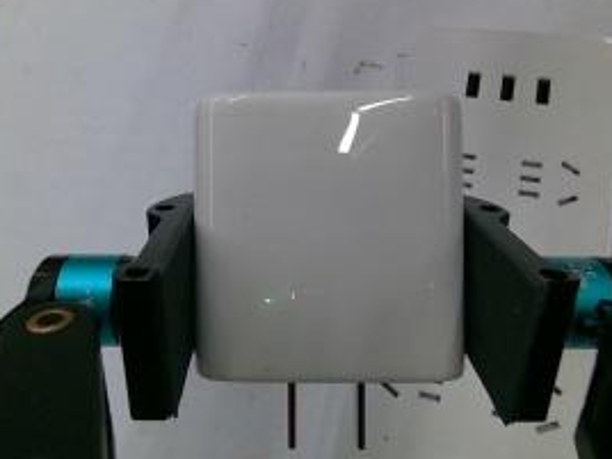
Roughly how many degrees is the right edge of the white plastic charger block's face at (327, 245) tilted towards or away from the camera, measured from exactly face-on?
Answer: away by 2 degrees
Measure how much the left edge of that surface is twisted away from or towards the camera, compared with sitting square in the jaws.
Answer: away by 3 degrees
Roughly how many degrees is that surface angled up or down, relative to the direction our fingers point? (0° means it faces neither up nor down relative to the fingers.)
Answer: up by 17 degrees
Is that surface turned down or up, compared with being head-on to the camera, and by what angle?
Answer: down by 4 degrees
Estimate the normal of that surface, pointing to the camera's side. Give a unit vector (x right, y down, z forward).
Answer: x=0.00, y=0.03, z=-1.00
